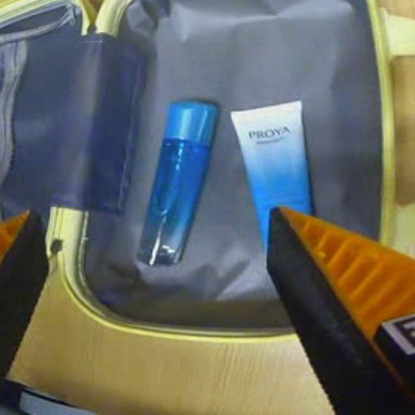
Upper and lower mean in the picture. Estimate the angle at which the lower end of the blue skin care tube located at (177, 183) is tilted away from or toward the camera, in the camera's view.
6 deg away
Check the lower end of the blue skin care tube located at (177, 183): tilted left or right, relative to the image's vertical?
left
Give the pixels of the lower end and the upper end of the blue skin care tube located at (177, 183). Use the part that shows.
(157, 266) and (195, 100)
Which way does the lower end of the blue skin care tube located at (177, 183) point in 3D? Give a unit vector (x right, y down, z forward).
(-0.18, 0.97, 0.15)
